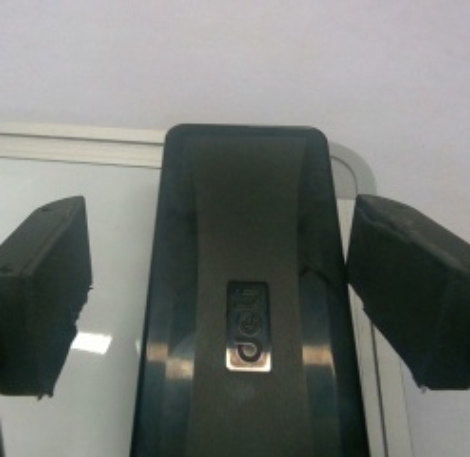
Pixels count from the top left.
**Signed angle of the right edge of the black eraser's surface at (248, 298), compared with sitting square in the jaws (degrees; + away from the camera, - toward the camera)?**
-2

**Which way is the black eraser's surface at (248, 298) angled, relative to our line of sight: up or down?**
Up.

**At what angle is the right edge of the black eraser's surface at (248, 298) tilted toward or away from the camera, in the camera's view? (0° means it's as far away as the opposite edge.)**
6° away.

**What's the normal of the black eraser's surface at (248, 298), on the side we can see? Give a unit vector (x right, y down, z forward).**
(0.06, -0.49, -0.87)

